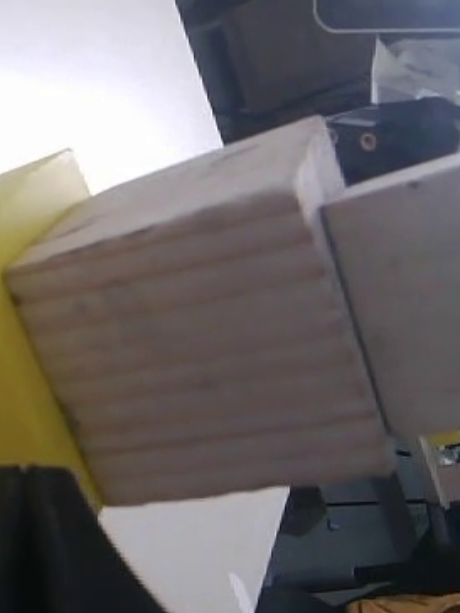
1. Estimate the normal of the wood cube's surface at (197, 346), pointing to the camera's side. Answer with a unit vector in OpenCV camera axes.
[-0.12, 0.50, -0.86]
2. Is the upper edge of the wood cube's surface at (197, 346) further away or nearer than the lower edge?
Nearer
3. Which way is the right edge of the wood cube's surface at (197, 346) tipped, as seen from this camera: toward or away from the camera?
Toward the camera
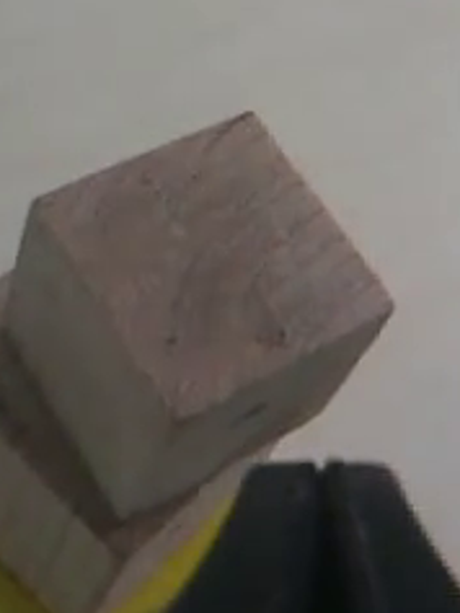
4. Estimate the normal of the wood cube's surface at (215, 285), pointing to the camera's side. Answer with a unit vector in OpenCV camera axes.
[0.22, -0.46, -0.86]
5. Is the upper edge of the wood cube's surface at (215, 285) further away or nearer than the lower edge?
Further away
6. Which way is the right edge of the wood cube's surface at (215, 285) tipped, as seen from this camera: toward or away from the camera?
Away from the camera
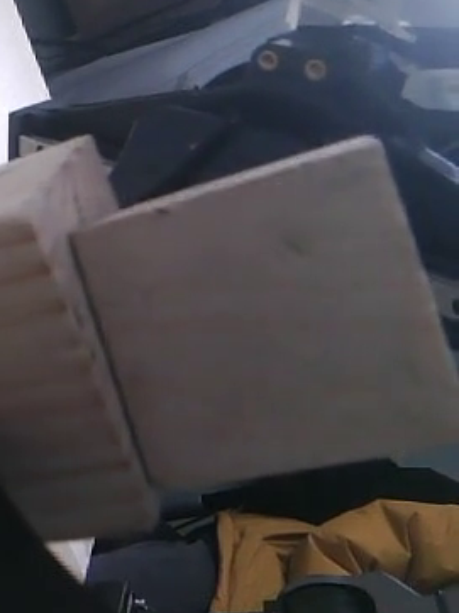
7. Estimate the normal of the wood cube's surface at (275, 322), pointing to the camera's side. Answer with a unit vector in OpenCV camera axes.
[-0.02, 0.40, -0.92]
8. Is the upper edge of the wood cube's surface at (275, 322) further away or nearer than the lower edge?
Nearer
